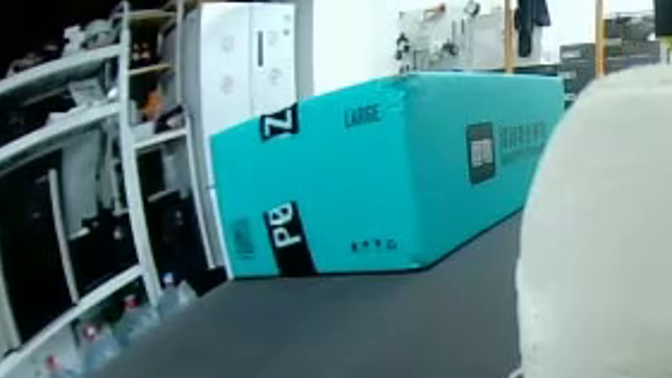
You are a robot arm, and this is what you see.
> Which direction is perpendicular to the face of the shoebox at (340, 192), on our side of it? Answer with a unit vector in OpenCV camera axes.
[-0.64, 0.21, -0.74]
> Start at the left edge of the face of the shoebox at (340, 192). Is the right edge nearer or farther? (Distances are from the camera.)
Nearer.
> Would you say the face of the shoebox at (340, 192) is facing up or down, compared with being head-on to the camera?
Down.
